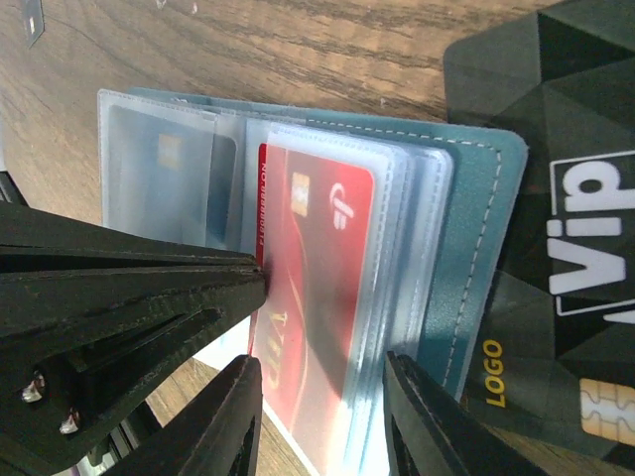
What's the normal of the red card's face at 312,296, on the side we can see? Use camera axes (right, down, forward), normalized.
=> [-0.81, 0.11, -0.58]
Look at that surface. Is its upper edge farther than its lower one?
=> nope
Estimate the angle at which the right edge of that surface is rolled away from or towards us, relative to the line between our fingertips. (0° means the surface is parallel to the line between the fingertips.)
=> 53 deg towards
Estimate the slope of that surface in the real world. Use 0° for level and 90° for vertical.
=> 11 deg
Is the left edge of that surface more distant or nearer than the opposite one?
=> more distant
